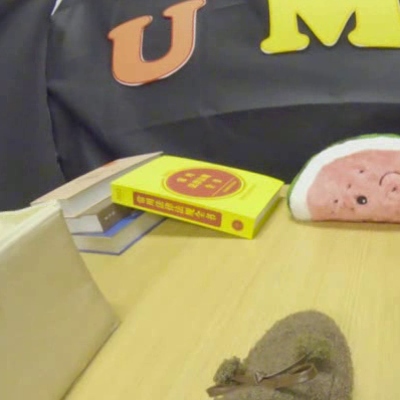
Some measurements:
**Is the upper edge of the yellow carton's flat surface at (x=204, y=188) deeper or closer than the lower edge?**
Deeper.

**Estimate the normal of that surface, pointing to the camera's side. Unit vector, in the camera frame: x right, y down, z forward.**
x=0.06, y=-0.86, z=-0.50

